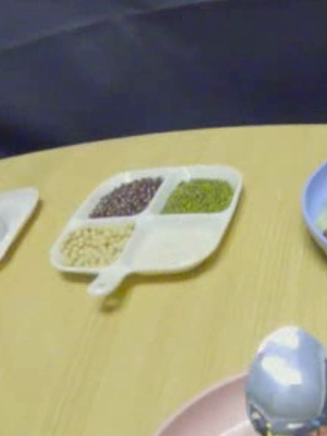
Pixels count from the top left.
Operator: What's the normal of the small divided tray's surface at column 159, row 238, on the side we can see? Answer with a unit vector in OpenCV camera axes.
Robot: [-0.24, -0.77, -0.59]
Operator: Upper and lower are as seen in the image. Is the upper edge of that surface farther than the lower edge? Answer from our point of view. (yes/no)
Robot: Yes.
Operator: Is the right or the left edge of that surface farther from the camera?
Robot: The left edge.
